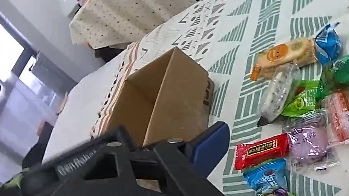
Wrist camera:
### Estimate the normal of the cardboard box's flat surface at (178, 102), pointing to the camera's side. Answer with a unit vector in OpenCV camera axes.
x=0.61, y=-0.36, z=-0.70

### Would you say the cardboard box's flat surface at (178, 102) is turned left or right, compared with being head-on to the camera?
right

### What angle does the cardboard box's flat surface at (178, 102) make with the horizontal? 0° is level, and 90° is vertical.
89°

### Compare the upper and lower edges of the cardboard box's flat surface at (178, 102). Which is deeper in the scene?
the upper edge

